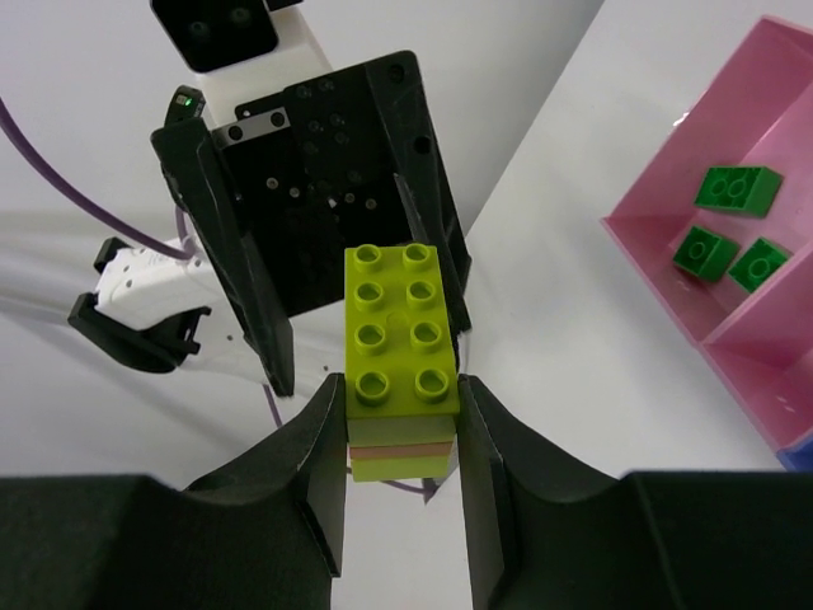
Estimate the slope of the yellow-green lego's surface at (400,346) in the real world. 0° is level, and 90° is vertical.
64°
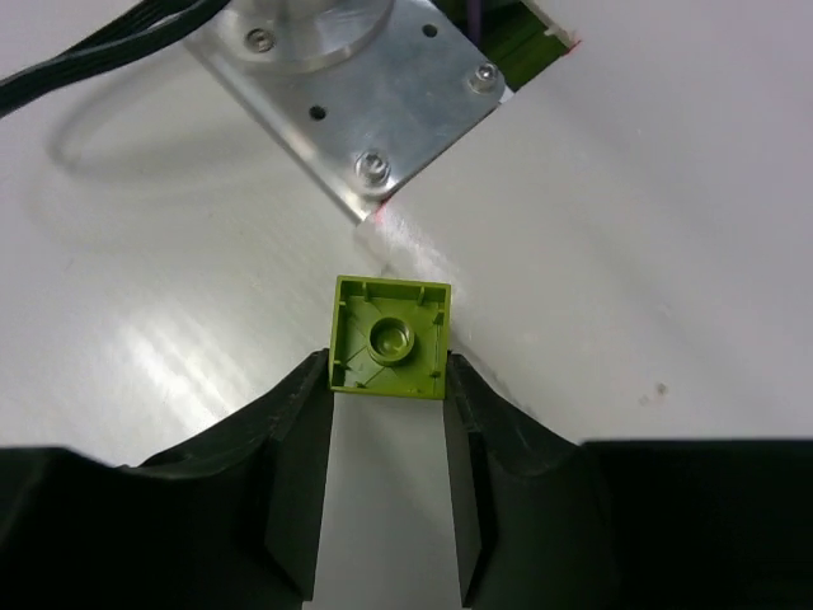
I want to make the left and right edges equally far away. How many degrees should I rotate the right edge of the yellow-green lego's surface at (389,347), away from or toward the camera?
Turn it toward the camera by 1°
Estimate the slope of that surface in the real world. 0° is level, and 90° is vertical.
4°
